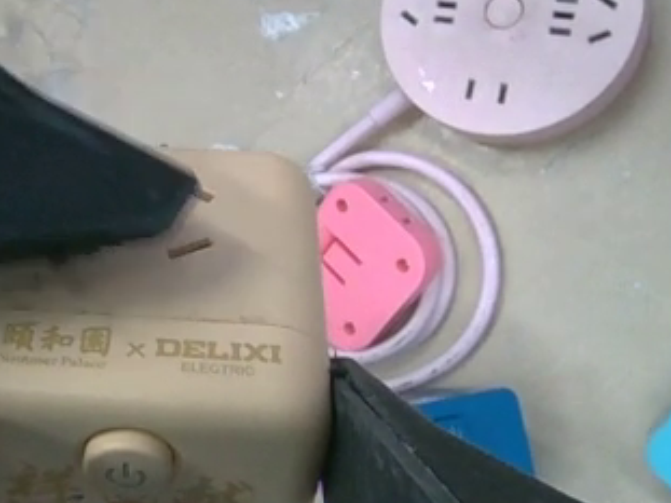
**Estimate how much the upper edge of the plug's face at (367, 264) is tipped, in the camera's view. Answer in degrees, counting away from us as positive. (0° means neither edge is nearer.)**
-11

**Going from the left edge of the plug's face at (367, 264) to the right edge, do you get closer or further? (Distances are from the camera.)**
Closer.

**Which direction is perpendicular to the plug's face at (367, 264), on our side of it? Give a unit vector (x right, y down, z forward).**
x=-0.53, y=0.16, z=-0.83

